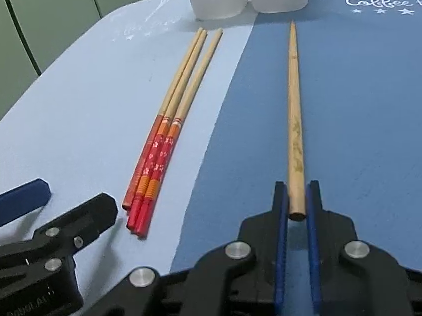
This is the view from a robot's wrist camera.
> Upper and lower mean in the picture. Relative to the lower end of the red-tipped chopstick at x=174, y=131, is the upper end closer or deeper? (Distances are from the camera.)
deeper
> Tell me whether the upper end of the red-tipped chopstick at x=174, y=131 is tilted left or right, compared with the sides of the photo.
right
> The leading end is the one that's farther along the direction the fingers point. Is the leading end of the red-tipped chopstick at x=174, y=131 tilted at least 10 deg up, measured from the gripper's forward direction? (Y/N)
Y
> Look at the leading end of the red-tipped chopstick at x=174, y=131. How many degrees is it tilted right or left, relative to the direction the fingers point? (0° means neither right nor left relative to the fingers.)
0 deg
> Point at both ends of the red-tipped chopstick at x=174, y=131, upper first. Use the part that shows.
x=220, y=29 and x=137, y=236
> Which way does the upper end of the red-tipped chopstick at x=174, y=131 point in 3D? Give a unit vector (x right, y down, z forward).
[0.19, -0.74, 0.64]
